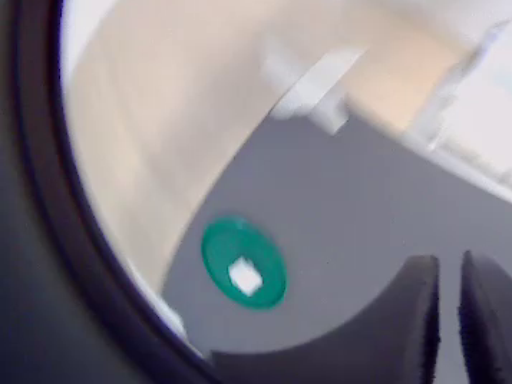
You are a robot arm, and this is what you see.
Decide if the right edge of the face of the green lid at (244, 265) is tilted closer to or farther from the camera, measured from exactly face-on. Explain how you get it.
Normal (right, down, forward): [-0.16, -0.32, -0.93]
Result: Closer.
